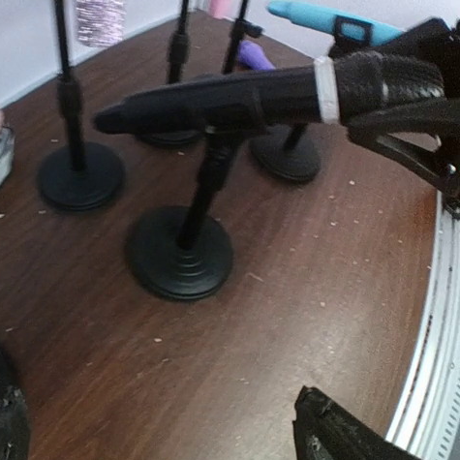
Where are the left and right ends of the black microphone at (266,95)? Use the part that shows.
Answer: (95,127) and (443,87)
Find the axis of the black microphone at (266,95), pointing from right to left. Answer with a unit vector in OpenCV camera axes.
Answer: (-0.93, -0.03, 0.38)
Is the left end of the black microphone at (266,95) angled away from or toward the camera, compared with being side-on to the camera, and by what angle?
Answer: 19° away.
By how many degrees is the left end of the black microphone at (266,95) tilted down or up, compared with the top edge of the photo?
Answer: 6° down.
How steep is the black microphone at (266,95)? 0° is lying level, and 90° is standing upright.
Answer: 32°.
